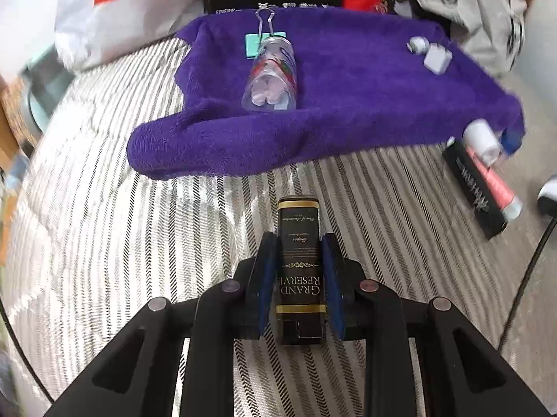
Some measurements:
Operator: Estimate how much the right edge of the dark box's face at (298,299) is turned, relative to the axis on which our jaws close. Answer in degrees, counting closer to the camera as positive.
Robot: 1
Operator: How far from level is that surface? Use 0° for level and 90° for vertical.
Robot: 5 deg.
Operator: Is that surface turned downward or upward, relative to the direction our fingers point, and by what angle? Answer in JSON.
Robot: {"direction": "up", "degrees": 45}
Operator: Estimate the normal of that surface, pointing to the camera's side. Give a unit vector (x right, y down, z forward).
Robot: [-0.07, -0.38, -0.92]
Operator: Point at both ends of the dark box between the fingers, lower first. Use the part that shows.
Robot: (301,344) and (299,196)
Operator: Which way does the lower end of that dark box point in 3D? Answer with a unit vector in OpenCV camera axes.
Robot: [-0.03, 0.91, -0.41]
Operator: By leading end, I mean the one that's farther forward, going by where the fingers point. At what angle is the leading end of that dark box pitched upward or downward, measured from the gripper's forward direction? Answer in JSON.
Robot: {"direction": "up", "degrees": 43}
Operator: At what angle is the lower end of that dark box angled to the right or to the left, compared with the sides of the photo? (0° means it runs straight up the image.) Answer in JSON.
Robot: {"direction": "right", "degrees": 1}
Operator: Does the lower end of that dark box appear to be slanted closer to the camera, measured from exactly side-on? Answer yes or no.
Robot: Yes.
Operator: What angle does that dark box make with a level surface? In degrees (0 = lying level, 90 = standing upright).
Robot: 1 deg.
